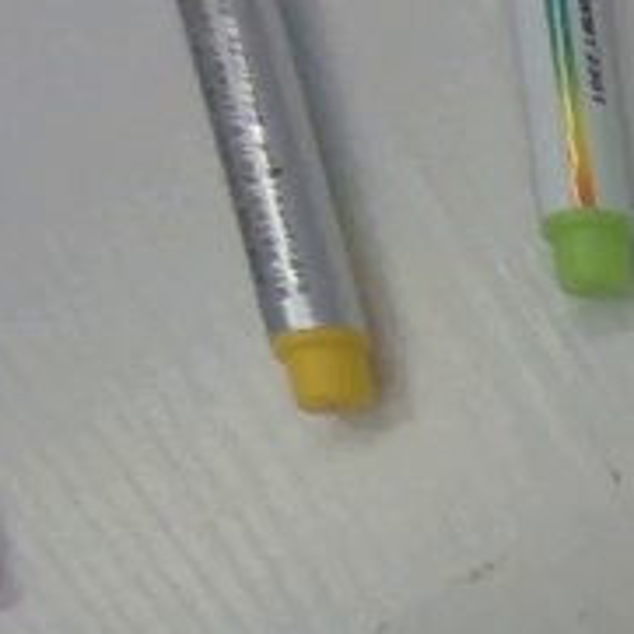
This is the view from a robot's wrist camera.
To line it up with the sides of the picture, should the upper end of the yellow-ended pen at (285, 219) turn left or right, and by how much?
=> turn it right by 14 deg
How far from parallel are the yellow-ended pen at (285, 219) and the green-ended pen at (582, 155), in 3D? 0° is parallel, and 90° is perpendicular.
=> 6 deg
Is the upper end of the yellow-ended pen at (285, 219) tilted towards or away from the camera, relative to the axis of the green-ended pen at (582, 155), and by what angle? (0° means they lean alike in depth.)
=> away by 3 deg
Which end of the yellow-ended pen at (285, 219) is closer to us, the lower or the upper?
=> lower
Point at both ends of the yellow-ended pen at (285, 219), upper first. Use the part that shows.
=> (228, 0) and (334, 411)
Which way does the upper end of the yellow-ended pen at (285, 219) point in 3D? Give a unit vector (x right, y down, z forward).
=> (-0.15, -0.94, 0.32)
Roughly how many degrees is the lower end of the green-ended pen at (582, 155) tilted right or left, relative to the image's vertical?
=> right by 8 deg
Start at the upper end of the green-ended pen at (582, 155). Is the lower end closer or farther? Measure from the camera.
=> closer
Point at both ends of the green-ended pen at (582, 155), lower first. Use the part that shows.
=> (601, 296) and (561, 0)
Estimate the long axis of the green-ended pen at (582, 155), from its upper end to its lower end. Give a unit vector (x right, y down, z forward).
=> (0.07, 0.96, -0.27)
